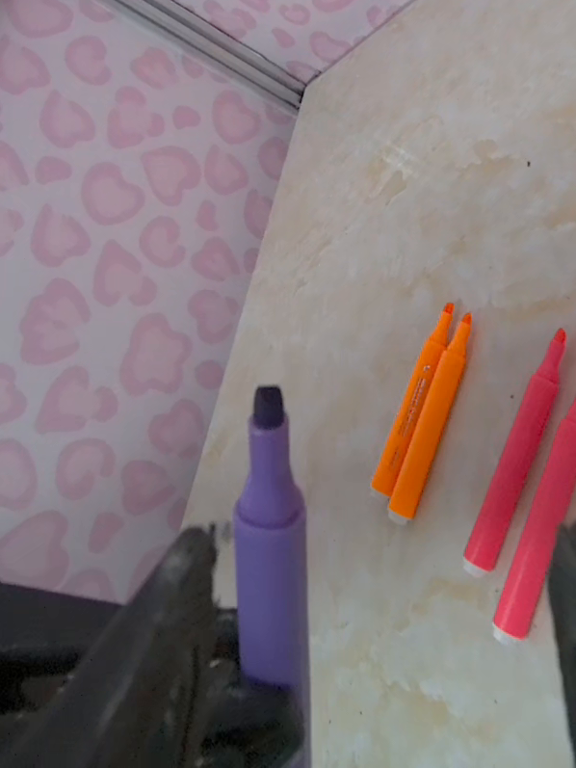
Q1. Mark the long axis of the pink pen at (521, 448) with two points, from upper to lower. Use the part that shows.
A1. (564, 330) and (473, 575)

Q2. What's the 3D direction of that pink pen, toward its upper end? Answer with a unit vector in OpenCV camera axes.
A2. (0.40, -0.90, -0.18)

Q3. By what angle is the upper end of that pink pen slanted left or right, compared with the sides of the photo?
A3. 20° right.

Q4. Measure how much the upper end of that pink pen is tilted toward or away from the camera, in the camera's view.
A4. 7° toward.

